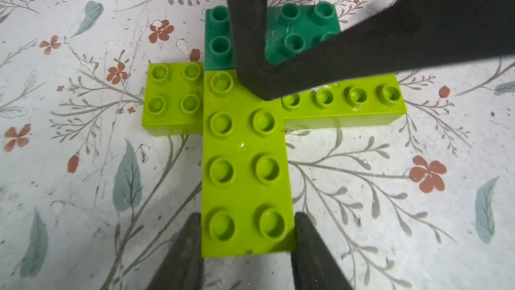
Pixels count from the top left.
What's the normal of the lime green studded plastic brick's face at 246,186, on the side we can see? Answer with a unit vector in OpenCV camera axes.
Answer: x=0.03, y=-0.21, z=-0.98
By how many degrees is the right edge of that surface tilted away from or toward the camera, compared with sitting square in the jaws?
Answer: Away by 1 degree
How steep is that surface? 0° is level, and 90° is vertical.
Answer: 1 degree
